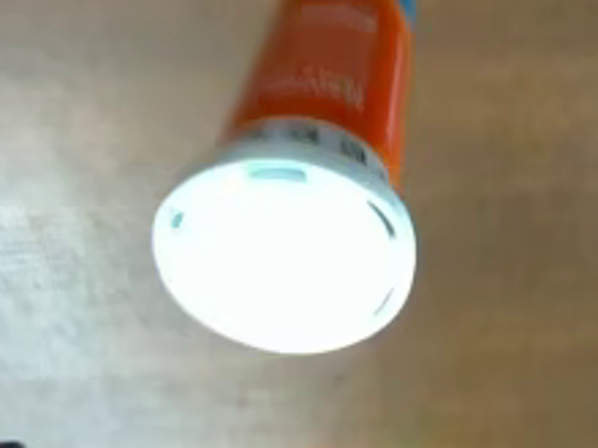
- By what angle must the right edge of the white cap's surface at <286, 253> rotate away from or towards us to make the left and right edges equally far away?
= turn it 8 degrees away from us
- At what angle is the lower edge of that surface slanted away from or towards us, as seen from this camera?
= 38 degrees away
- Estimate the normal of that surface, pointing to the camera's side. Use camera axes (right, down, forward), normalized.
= (-0.10, 0.58, -0.81)
